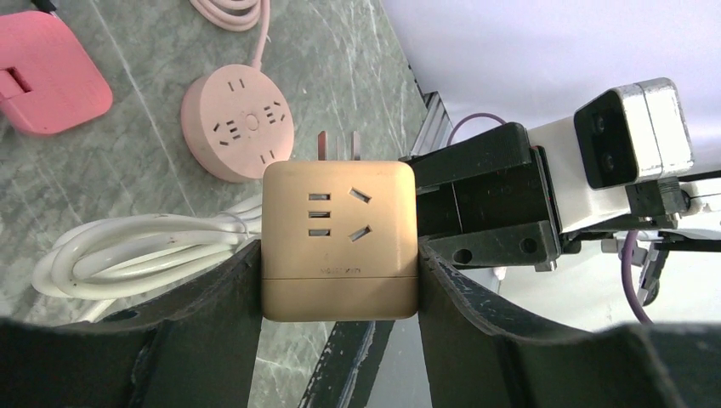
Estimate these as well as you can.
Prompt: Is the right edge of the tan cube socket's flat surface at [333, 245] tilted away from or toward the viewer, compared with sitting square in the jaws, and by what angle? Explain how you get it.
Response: Normal (right, down, forward): [0.08, 0.09, -0.99]
Line between the fingertips: [1.00, 0.01, 0.00]
Result: 4° away from the viewer

